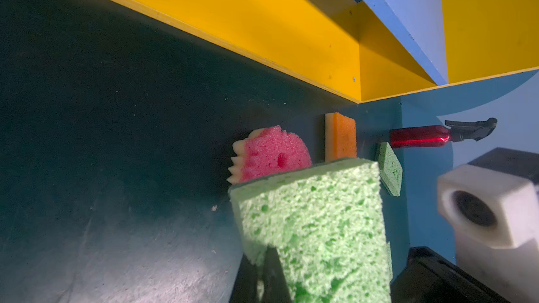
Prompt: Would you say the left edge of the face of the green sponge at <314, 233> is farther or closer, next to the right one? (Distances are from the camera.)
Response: closer

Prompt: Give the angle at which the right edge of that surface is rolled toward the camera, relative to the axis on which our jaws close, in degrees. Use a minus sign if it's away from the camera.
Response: -13

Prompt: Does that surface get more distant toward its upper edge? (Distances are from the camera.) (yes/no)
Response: no

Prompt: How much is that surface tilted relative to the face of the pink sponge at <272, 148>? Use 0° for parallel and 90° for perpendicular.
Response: 27 degrees

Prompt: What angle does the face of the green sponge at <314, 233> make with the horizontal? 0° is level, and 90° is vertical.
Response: 27 degrees

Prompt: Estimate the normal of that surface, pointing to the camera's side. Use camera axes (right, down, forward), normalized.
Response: (0.30, 0.08, -0.95)

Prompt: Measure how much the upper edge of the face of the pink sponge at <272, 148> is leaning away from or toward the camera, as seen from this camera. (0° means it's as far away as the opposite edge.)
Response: away from the camera by 2 degrees

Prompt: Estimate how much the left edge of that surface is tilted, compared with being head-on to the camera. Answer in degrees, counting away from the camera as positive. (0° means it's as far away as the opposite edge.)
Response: -45

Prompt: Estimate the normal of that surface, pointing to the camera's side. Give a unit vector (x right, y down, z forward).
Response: (0.69, -0.02, -0.72)

